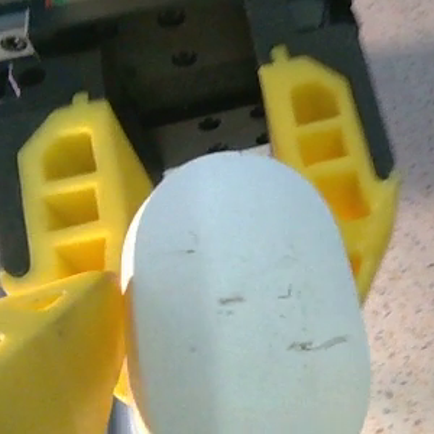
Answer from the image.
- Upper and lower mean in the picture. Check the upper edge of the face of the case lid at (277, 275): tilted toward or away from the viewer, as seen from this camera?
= Away
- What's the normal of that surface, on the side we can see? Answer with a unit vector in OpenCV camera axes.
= [0.05, -0.27, -0.96]
